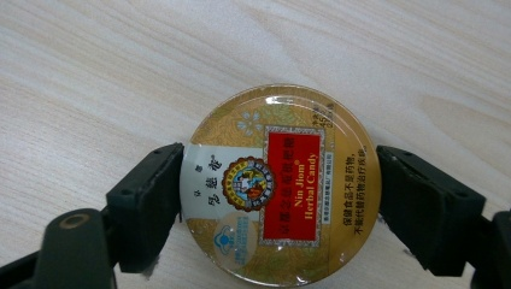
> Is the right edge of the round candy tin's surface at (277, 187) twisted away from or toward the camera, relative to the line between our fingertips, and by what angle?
3° away from the camera.
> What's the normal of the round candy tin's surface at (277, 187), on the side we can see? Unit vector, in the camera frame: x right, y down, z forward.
x=0.06, y=-0.03, z=-1.00
